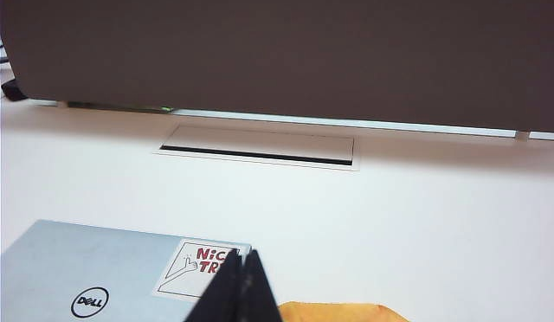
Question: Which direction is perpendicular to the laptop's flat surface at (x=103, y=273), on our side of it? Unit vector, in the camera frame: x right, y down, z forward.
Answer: x=-0.04, y=-0.82, z=-0.57

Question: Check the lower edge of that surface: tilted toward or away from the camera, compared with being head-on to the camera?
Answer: Toward the camera

